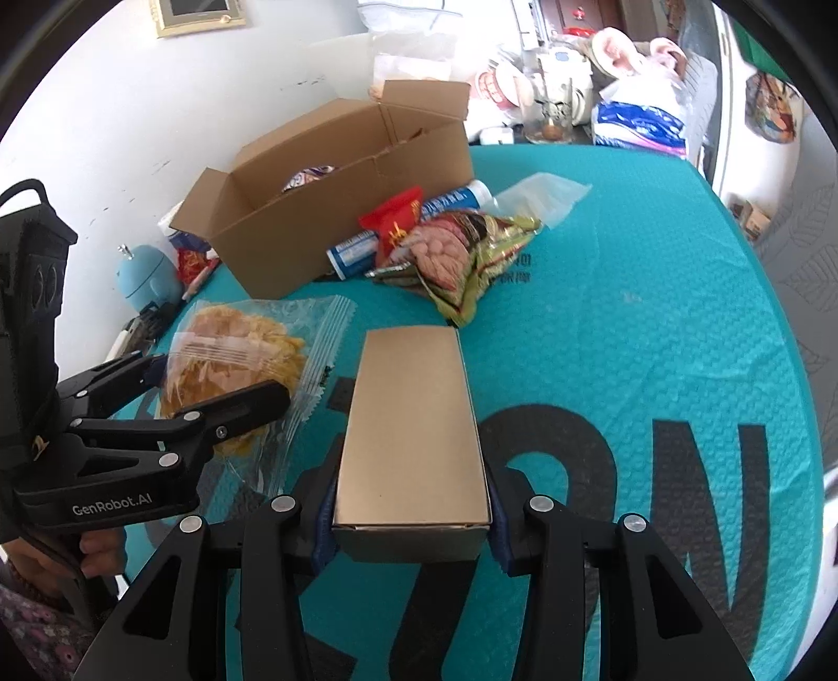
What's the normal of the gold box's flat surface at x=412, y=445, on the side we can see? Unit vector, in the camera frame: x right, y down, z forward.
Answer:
x=-0.02, y=-0.84, z=-0.54
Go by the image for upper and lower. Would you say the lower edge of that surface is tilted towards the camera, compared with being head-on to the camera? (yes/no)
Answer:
Yes
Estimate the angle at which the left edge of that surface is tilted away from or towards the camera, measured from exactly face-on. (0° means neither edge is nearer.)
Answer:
Away from the camera by 3°
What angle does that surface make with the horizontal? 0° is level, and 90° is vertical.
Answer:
23°
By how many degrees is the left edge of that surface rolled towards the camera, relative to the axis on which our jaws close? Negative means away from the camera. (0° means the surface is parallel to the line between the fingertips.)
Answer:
-2
